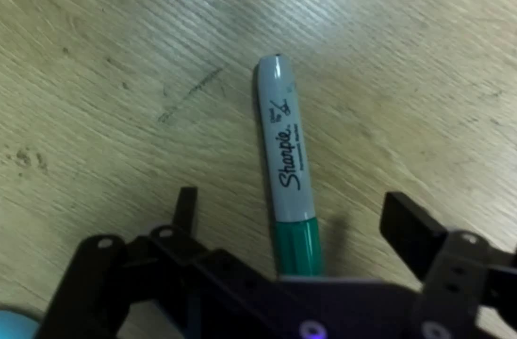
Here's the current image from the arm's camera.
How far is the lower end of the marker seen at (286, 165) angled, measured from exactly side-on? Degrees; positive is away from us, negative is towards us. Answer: 5
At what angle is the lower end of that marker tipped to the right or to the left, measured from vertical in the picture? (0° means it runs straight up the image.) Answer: 8 deg right.
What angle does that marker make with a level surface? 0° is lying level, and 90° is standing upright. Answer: 3 deg.
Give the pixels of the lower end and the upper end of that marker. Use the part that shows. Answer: (302, 277) and (271, 55)
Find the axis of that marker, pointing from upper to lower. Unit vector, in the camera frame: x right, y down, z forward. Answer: x=0.14, y=0.99, z=0.08
